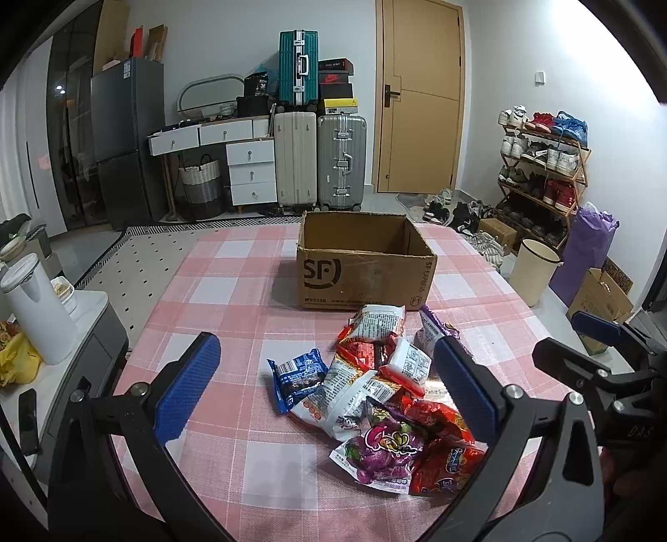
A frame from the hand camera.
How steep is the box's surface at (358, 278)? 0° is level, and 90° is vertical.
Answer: 87 degrees
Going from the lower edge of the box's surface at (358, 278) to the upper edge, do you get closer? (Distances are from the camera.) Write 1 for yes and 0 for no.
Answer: 1
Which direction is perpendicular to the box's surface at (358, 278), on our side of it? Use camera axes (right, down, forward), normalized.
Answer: [-0.03, 0.51, -0.86]
